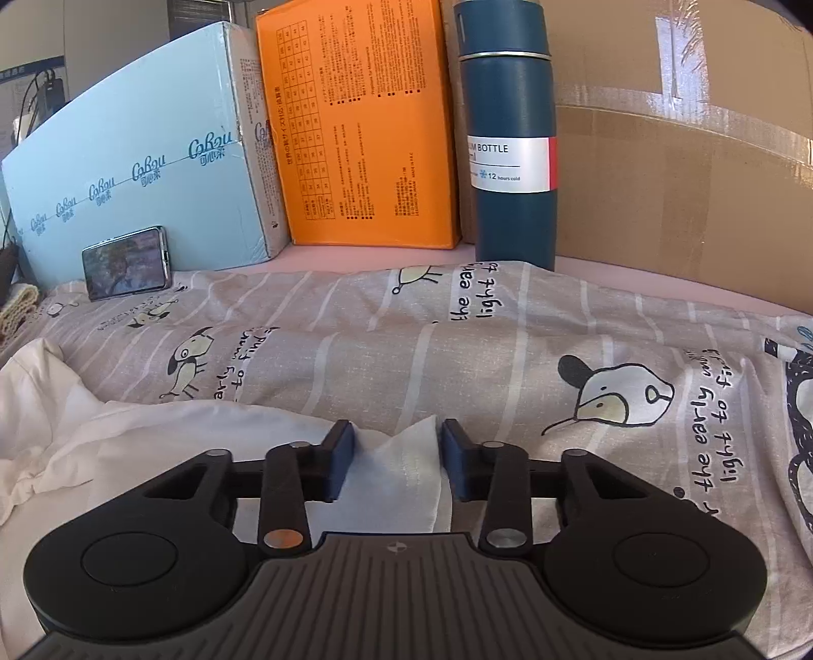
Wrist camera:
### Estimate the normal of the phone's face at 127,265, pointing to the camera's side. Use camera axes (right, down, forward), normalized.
x=-0.07, y=0.24, z=-0.97

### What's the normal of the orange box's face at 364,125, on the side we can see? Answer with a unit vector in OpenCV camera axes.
x=-0.38, y=0.51, z=-0.77

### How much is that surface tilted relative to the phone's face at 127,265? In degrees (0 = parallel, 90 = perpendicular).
27°.

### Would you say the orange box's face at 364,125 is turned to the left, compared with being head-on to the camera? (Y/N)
Y

